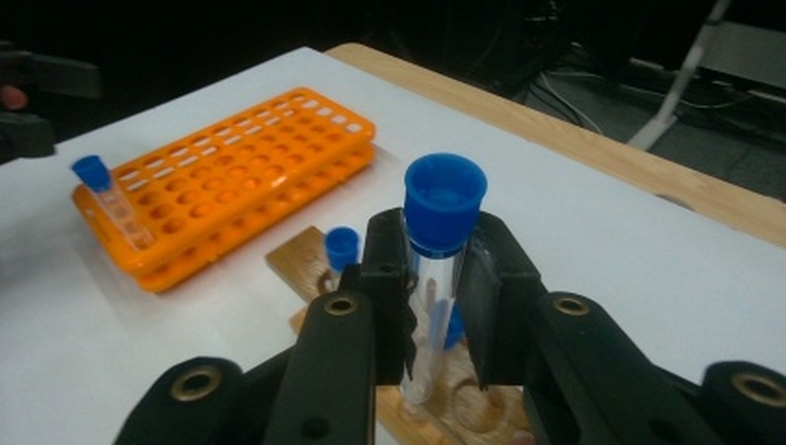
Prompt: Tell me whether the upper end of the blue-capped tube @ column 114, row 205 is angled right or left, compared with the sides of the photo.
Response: Left

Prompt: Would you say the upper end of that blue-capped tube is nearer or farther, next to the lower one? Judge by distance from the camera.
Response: Nearer

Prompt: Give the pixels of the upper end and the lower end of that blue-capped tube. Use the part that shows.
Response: column 81, row 158 and column 145, row 248

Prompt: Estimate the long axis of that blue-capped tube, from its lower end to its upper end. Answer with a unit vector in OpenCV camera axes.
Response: (0.03, -0.66, -0.75)

